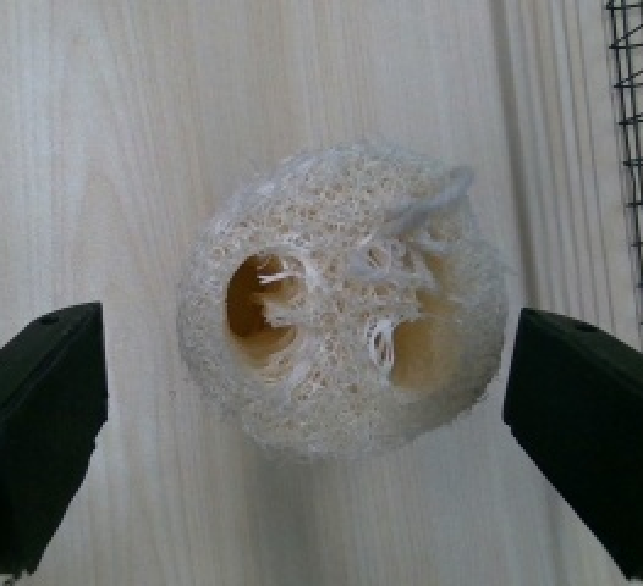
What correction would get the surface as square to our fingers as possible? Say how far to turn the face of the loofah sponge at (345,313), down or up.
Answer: turn it down by 5°
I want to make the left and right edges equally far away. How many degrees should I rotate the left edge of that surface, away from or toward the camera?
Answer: turn it away from the camera by 7°
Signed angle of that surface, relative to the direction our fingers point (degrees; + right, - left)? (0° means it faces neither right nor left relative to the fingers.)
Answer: -4
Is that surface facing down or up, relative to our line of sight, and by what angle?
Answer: down by 15°
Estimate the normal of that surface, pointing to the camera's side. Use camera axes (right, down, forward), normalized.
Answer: (0.07, 0.22, -0.97)
